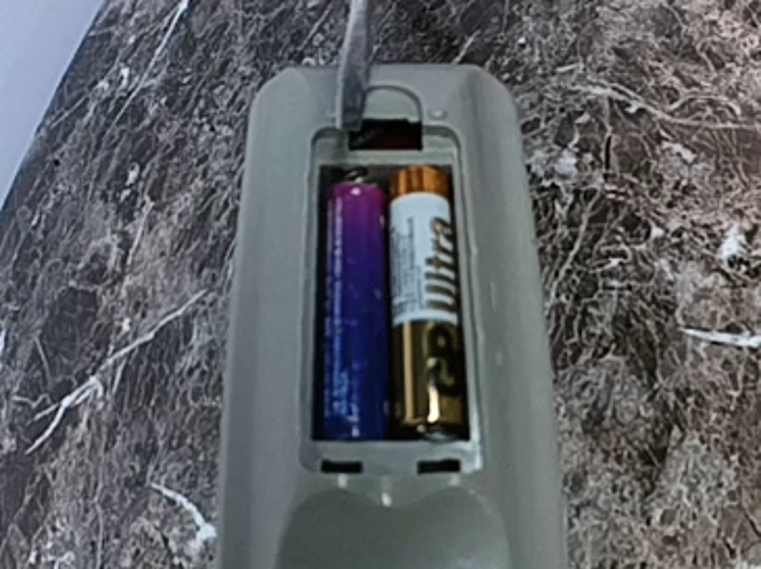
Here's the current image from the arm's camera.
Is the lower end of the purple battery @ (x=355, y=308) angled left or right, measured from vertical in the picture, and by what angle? left by 2°
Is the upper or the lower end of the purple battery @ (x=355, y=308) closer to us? lower
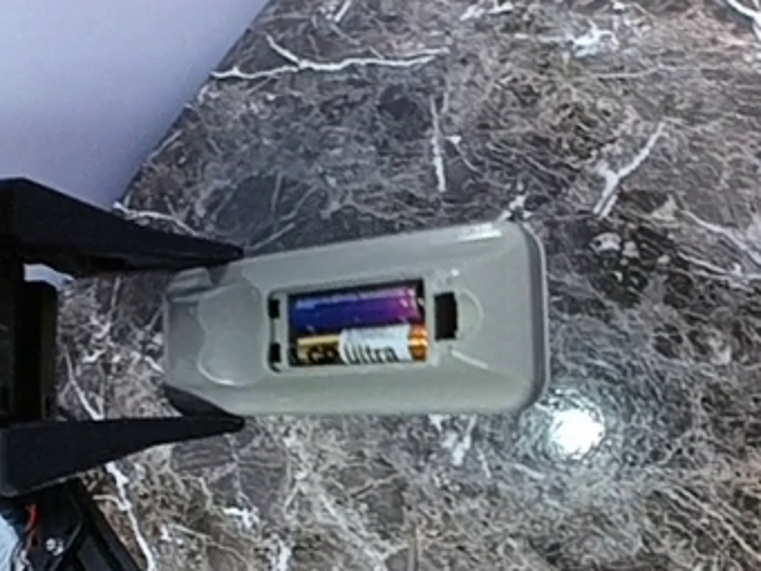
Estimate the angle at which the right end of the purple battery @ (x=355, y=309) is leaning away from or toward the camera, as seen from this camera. toward by 34°
